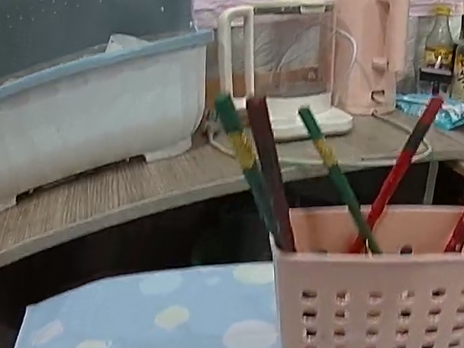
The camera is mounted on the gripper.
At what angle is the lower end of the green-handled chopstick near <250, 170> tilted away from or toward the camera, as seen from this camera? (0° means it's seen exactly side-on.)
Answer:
31° away
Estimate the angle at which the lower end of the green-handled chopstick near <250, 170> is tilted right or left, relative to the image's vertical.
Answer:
21° right
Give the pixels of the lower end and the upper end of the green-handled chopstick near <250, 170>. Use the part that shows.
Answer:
<281, 249> and <221, 92>
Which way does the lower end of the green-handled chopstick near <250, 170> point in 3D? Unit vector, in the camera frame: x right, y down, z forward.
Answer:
[0.34, 0.80, 0.49]
